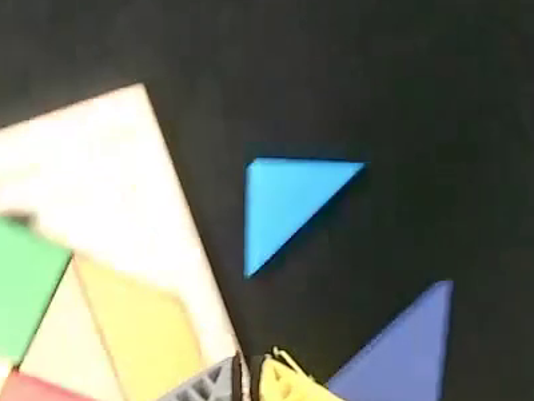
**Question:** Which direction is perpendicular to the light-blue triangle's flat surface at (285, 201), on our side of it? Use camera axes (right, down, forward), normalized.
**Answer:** x=0.17, y=-0.08, z=-0.98

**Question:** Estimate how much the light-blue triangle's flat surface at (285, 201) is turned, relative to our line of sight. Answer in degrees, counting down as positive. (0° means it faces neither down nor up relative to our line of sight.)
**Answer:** -4

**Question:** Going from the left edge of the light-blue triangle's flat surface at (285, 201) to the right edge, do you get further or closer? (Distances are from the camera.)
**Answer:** further

